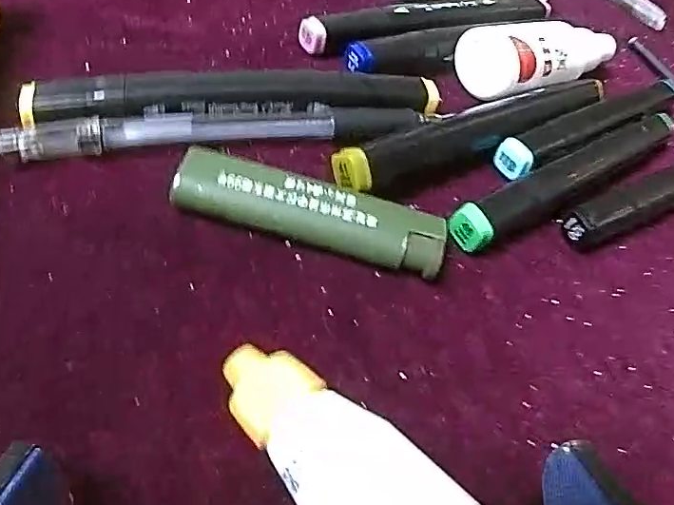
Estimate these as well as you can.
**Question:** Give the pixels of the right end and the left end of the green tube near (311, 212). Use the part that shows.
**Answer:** (446, 256) and (175, 170)

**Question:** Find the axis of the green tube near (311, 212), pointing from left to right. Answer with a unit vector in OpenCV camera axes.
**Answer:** [0.95, 0.30, 0.04]

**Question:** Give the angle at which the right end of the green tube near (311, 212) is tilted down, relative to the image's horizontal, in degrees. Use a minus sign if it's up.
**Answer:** 18

